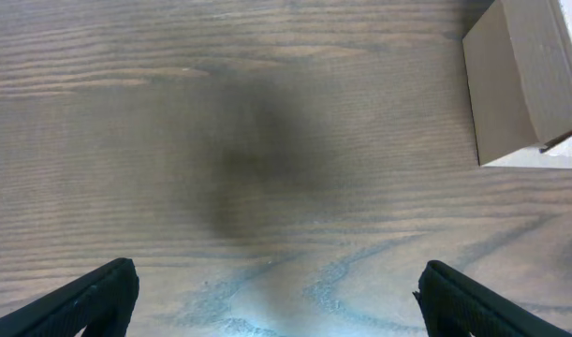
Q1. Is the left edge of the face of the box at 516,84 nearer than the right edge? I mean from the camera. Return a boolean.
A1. False

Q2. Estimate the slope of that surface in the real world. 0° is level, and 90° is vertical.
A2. 89 deg

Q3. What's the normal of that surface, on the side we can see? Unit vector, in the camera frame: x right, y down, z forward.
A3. x=-1.00, y=-0.01, z=0.02

